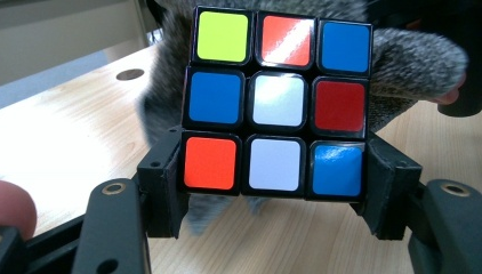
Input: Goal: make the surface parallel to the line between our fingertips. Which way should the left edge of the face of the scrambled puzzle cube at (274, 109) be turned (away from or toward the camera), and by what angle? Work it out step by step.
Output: Normal (right, down, forward): x=-0.01, y=-0.05, z=-1.00
Line between the fingertips: x=1.00, y=0.00, z=0.01
Result: turn it 1 degree toward the camera
